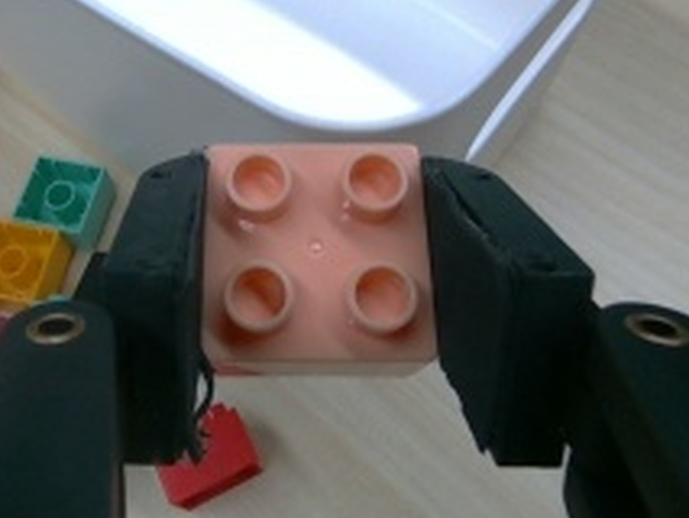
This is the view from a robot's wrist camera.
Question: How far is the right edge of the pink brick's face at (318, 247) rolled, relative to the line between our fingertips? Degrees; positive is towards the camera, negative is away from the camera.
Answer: 3

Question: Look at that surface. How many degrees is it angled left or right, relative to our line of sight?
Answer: right by 2°

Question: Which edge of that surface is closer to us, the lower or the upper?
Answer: lower

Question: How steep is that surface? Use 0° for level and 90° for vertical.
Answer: 3°

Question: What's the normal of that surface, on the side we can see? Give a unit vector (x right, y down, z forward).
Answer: (0.07, -0.34, -0.94)

